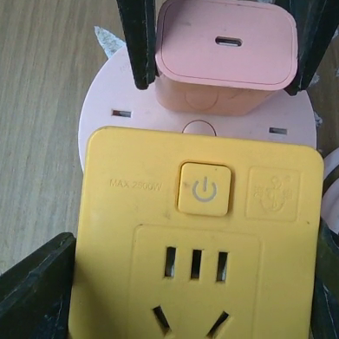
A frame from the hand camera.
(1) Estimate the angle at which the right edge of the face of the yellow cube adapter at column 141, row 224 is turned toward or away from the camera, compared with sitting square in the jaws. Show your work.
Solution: Normal (right, down, forward): [-0.05, 0.02, -1.00]
Line between the fingertips: [1.00, -0.01, -0.07]
Result: 1° away
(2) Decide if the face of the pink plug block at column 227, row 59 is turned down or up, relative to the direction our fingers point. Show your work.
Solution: Normal (right, down, forward): [0.00, -0.08, -1.00]
Fingers: [0.05, -0.54, 0.84]
Result: up
